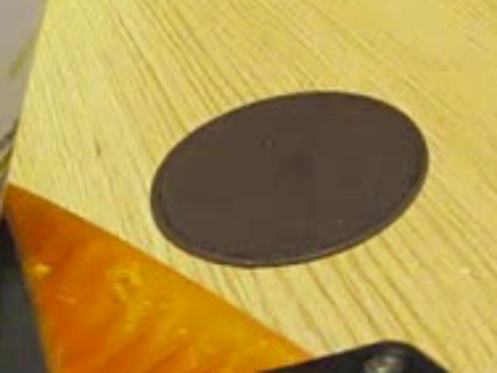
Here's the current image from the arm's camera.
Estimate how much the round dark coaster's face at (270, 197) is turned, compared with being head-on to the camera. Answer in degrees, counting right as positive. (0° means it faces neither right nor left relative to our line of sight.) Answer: -8
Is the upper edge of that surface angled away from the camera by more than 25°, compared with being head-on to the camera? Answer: Yes
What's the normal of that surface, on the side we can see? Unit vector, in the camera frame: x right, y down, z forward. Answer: x=-0.13, y=-0.65, z=-0.75
